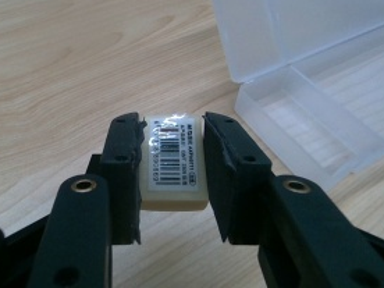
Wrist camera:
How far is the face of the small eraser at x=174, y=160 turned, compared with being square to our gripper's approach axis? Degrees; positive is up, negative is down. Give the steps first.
Normal (right, down, forward): x=0.12, y=-0.40, z=-0.91
Fingers: x=-0.15, y=-0.37, z=0.92
Result: 45

